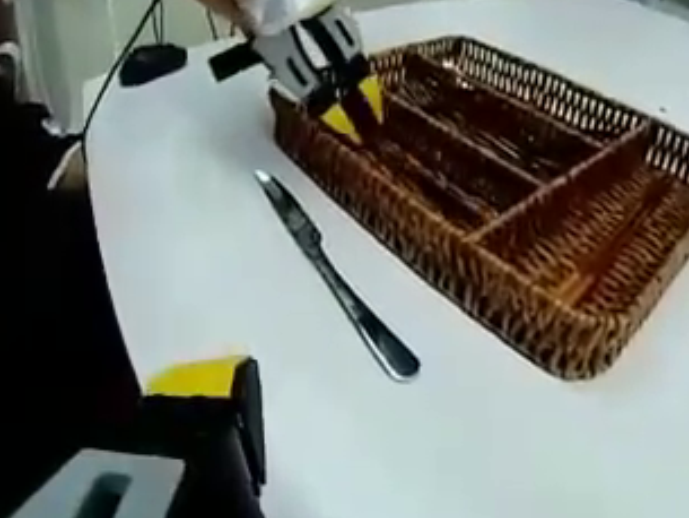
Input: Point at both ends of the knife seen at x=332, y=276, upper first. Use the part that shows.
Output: x=262, y=166 and x=411, y=379
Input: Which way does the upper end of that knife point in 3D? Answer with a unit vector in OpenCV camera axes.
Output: x=-0.46, y=-0.60, z=0.65
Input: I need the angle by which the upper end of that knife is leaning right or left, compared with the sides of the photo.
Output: 35° left
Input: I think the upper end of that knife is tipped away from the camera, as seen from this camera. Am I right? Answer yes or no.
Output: yes
